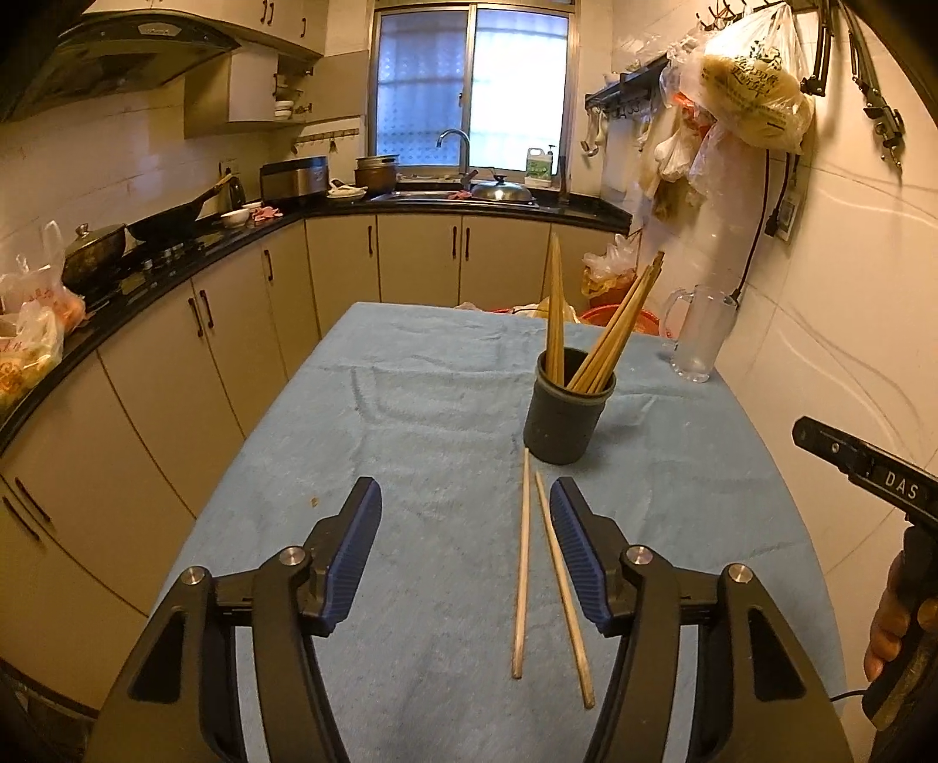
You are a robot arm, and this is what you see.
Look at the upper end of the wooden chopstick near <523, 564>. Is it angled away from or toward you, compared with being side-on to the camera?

Away.

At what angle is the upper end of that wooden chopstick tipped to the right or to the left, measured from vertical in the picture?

Right by 3 deg.

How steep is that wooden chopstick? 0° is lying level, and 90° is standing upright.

0 deg.

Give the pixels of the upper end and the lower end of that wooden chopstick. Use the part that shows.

<526, 447> and <516, 678>

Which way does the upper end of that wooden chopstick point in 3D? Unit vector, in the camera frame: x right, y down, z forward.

(0.12, -0.58, 0.80)

